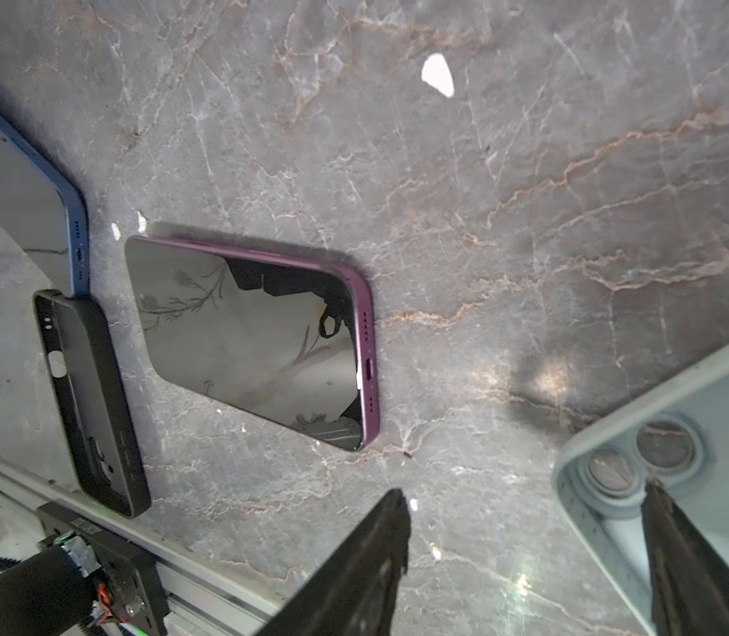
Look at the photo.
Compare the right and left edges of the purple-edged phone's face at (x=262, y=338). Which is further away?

Left

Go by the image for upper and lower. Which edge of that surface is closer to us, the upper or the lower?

Upper

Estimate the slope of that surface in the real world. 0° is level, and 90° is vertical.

2°

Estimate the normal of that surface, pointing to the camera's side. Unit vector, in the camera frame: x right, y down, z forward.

[-0.70, 0.27, -0.66]

